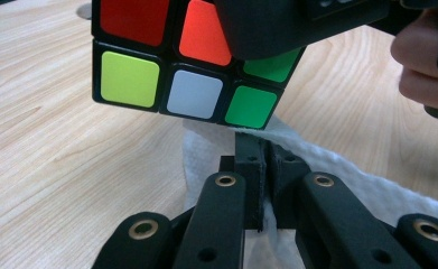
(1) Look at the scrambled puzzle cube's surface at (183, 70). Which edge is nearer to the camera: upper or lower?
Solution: Upper
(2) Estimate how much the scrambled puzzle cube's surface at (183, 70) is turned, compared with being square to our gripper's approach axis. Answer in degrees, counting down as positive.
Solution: 23
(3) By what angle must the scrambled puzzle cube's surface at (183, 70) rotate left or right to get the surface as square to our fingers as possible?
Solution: Turn it left by 11°
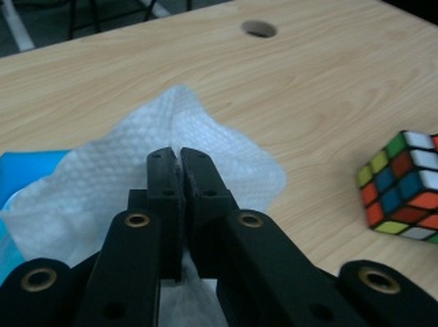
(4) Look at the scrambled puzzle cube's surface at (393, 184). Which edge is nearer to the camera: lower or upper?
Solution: Lower
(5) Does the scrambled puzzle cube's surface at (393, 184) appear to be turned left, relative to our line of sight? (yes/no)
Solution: Yes
